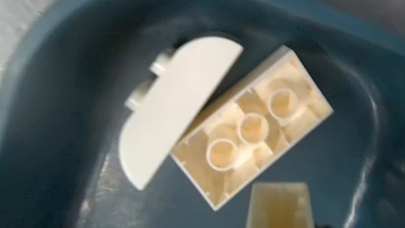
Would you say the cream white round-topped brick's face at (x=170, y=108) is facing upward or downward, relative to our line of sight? Downward
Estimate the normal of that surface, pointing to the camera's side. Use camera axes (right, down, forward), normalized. [0.00, 0.25, -0.97]
